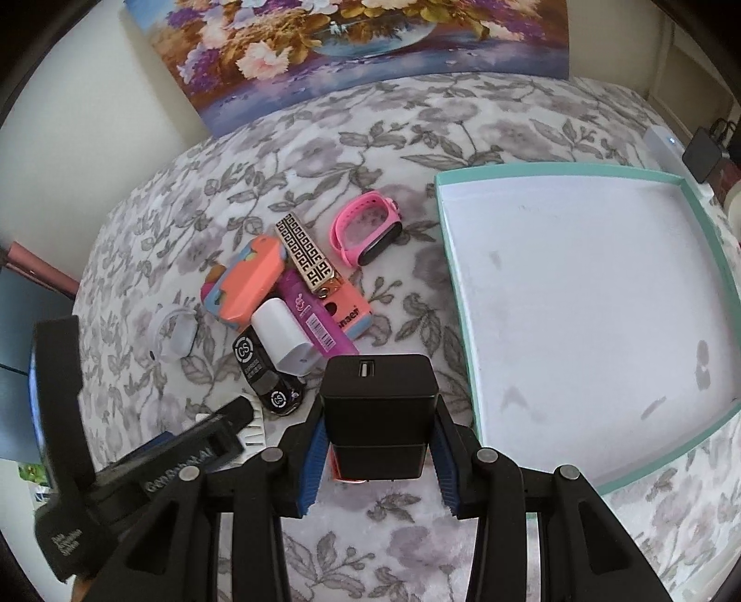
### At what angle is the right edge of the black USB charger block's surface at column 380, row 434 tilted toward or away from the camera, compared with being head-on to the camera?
1° toward the camera

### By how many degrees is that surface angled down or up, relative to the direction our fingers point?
3° down

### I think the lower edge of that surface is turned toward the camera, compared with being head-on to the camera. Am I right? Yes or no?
No

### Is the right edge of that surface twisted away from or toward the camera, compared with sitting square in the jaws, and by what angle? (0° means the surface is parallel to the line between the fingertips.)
2° toward the camera

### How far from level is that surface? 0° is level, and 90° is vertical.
36°

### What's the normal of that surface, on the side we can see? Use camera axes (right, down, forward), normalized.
x=-0.05, y=0.22, z=-0.97

